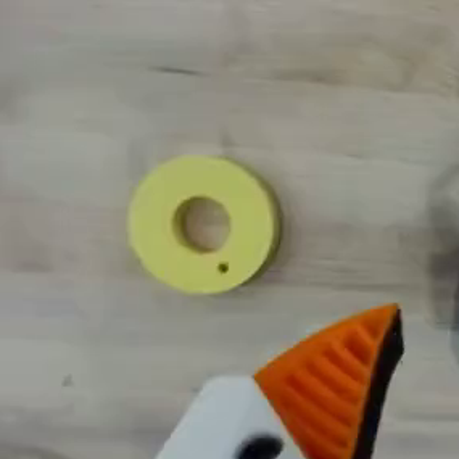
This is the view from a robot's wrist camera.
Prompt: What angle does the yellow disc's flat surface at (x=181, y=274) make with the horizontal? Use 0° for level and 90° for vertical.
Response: 1 degree

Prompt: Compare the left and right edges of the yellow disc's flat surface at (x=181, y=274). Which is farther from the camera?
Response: the left edge

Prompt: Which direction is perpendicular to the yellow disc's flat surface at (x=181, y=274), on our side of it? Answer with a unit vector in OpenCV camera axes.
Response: (-0.35, 0.03, -0.93)

